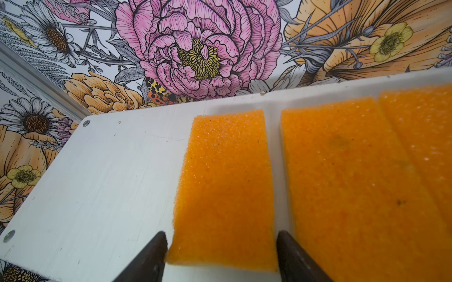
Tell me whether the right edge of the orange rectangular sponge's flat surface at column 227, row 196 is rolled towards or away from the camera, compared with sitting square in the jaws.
towards
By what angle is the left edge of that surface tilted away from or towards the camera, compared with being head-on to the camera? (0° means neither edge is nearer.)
8 deg away
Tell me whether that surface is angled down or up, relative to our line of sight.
up
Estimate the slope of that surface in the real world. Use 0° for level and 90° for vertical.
7 deg
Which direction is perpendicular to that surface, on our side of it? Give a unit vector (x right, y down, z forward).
[-0.14, -0.59, -0.80]
